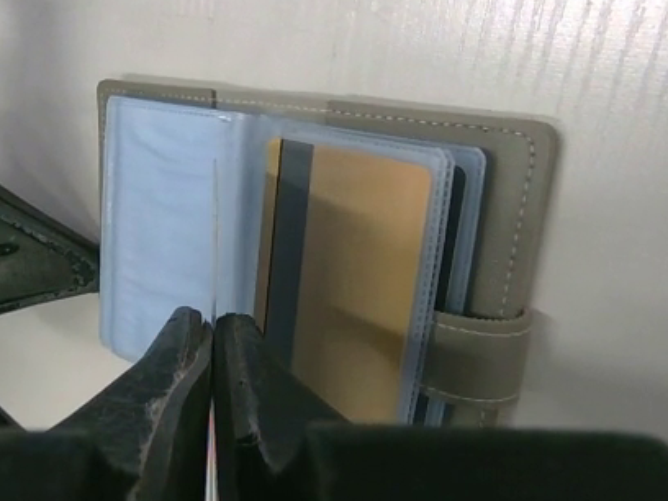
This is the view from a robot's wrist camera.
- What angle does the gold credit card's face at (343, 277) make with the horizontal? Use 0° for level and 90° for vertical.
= 1°
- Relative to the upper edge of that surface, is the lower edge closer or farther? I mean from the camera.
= farther
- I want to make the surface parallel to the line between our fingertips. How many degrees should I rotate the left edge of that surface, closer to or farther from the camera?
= turn it closer to the camera by 45°
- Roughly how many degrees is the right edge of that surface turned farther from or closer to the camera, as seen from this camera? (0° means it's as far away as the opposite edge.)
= closer by 35°
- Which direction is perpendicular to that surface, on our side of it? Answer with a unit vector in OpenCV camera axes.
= [-0.58, 0.15, -0.80]
